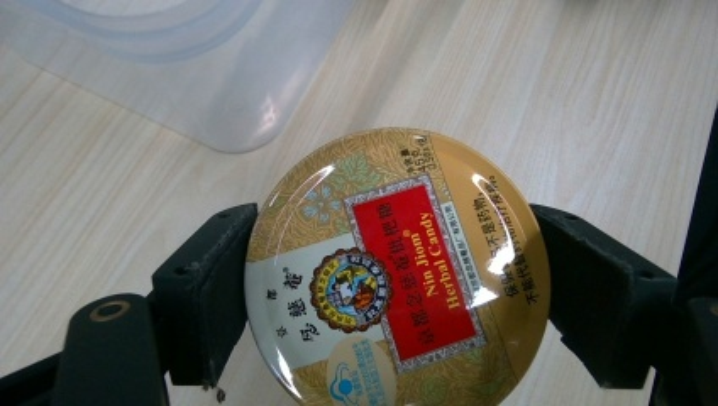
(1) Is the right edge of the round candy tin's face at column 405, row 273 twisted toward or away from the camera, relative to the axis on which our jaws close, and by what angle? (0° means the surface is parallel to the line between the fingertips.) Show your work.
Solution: Normal (right, down, forward): x=0.03, y=-0.12, z=-0.99
Line between the fingertips: x=1.00, y=0.00, z=0.00
Result: away by 2°
